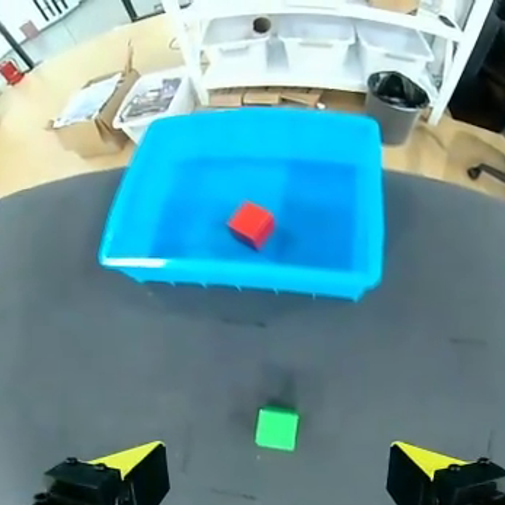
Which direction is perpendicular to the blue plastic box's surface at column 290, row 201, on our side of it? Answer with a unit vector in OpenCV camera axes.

x=-0.17, y=-0.36, z=-0.92

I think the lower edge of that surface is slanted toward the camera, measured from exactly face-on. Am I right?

yes

